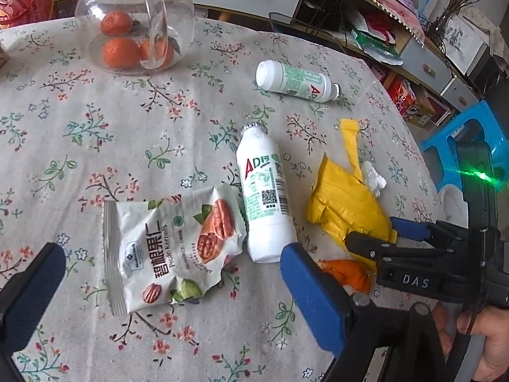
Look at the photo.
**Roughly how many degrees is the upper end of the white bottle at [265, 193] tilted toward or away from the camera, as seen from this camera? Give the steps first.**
Ends: upper [251, 123]; lower [273, 262]
Axis, lower to upper (right, down, forward): x=-0.14, y=-0.90, z=0.42
Result: 26° away from the camera

